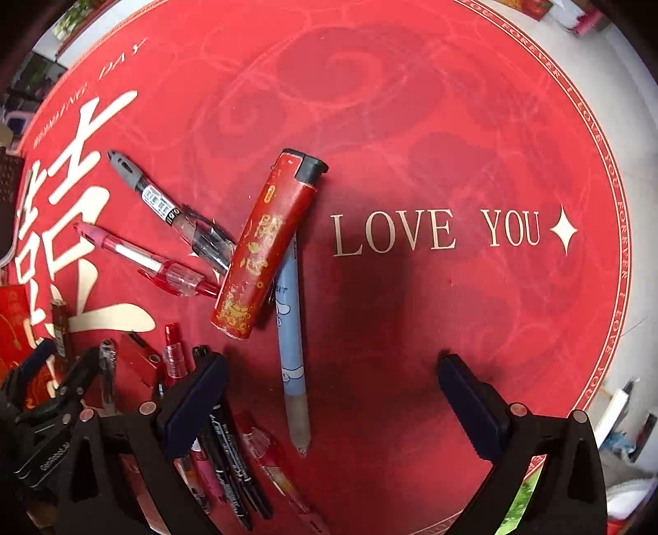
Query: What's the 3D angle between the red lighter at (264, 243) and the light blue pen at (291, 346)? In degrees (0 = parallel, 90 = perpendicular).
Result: 28 deg.
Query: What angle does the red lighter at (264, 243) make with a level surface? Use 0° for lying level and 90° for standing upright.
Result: 4 deg.
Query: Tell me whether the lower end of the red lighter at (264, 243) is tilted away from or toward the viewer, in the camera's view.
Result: Away.
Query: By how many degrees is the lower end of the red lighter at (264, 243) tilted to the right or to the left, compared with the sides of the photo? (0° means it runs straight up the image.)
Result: 25 deg left.
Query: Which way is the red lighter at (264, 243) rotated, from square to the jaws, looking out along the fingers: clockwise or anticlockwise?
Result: Clockwise.
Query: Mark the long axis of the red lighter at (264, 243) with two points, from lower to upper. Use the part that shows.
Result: (226, 334) and (309, 154)
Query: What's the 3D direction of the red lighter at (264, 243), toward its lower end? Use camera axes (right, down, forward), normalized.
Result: (-0.46, 0.88, 0.14)
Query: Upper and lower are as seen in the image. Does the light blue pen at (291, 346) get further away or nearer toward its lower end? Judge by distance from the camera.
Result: Further away.
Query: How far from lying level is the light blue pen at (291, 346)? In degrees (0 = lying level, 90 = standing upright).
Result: 2 deg.
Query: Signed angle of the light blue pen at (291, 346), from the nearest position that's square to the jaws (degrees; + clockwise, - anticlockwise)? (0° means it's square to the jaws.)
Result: -1
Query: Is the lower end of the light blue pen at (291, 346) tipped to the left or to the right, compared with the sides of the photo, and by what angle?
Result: 4 deg right.
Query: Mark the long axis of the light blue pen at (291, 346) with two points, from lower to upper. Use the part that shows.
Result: (301, 456) and (286, 235)
